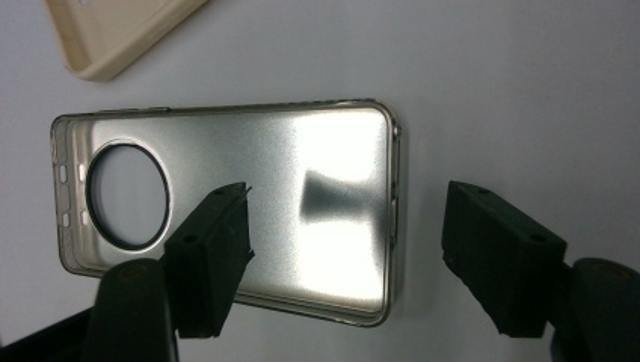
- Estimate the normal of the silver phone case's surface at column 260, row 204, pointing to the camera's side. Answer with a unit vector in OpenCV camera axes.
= x=-0.36, y=0.07, z=-0.93
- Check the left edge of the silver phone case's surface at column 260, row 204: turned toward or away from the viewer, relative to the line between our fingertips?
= away from the viewer
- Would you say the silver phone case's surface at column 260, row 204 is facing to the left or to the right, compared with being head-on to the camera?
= to the left
